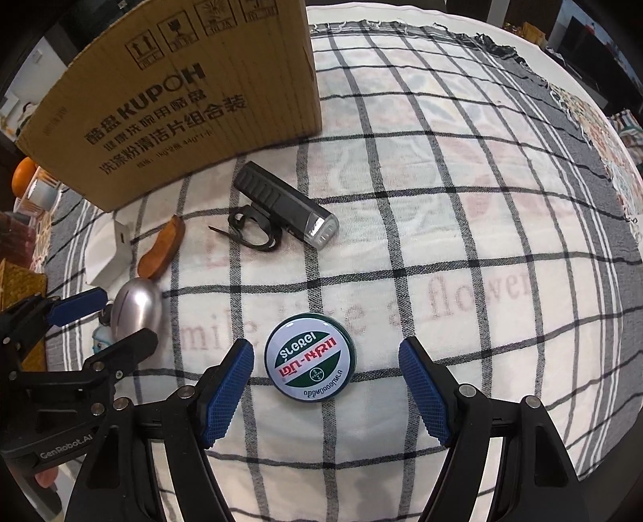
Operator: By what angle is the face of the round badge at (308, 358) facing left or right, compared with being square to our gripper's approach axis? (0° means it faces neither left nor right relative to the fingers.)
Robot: 6° left
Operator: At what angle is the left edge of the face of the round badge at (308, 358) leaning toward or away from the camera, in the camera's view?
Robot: 9° away
